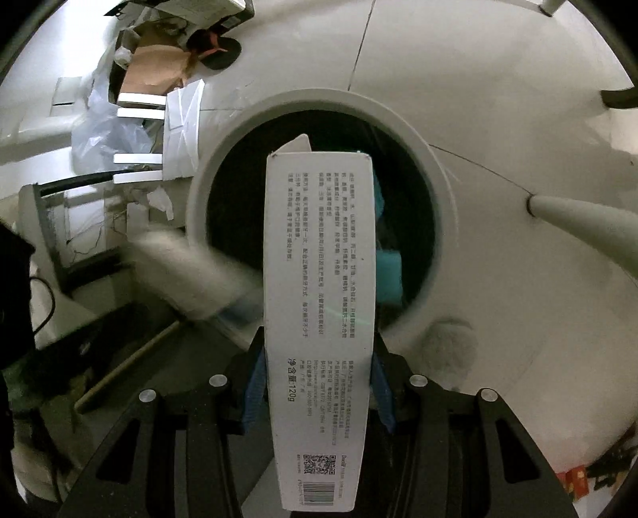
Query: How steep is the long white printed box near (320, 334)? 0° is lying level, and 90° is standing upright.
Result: 17°
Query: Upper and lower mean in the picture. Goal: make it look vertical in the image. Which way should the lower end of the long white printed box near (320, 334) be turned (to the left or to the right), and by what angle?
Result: turn it to the right by 2°
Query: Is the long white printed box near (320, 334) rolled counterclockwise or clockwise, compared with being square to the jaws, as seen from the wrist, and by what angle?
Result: clockwise by 1°
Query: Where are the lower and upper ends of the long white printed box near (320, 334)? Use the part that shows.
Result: (314, 511) and (324, 151)
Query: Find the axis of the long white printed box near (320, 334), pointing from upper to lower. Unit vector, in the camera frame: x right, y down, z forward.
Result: x=-0.02, y=1.00, z=-0.02
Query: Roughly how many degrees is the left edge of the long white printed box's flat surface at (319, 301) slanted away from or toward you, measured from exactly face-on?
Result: away from me by 1°
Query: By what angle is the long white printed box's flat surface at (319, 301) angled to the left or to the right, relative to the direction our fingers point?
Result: to the left by 1°
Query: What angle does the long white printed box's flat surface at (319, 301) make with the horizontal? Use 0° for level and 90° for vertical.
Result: 26°
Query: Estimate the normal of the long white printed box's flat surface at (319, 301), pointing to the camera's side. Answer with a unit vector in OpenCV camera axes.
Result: x=-0.01, y=-0.02, z=-1.00
